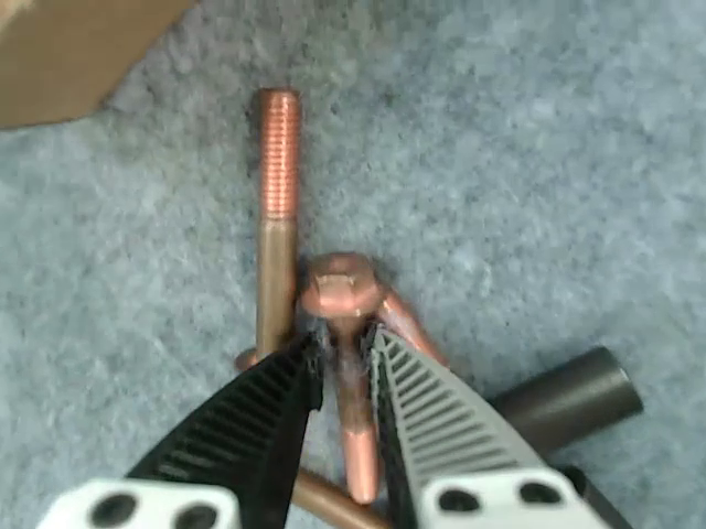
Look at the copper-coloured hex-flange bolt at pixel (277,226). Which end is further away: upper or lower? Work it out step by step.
Ends: lower (272,358); upper (283,89)
Axis, upper to lower (right, down, forward): [-0.09, 0.94, 0.32]
Result: lower
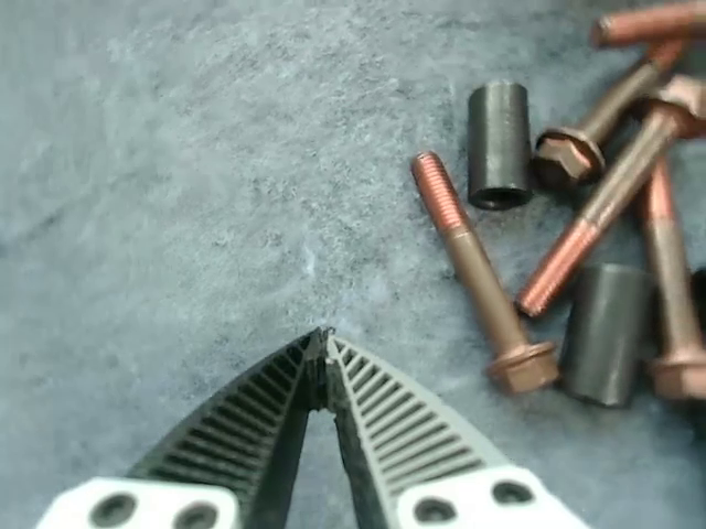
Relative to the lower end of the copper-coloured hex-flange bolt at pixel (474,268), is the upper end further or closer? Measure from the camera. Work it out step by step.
Ends: upper (420,154); lower (533,390)
Axis, lower to upper (right, down, forward): [-0.33, -0.87, 0.36]
Result: further
